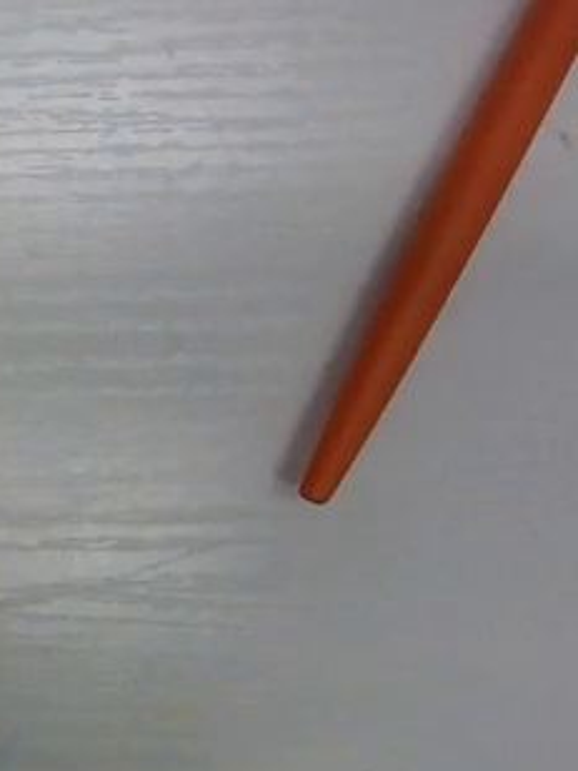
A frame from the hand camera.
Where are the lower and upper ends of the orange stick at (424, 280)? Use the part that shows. (312, 501) and (572, 0)
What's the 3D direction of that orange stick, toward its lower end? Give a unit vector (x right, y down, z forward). x=-0.38, y=0.92, z=-0.09
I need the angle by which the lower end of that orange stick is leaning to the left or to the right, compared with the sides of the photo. 27 deg left.
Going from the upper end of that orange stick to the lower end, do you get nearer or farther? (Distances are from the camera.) Nearer.
